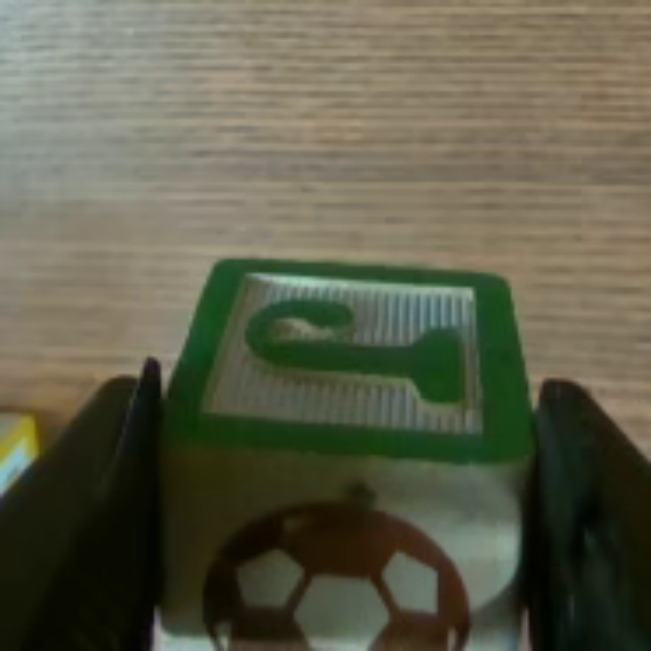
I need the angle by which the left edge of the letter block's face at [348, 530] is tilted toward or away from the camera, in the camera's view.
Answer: 4° away from the camera
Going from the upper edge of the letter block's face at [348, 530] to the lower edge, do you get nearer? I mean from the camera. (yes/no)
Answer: no
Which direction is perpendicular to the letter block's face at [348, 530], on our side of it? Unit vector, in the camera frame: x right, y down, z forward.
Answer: (-0.08, 0.45, -0.89)
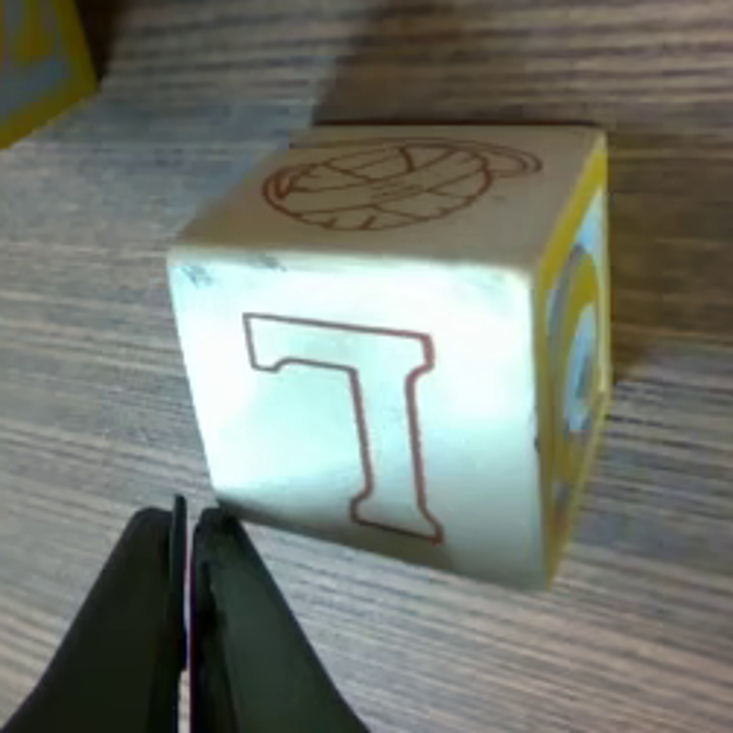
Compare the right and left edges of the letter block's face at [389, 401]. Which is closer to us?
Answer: the right edge
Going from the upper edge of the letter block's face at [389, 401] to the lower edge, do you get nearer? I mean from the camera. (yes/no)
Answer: no
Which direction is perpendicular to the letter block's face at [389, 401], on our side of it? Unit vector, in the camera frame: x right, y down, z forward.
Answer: (-0.34, 0.52, -0.78)
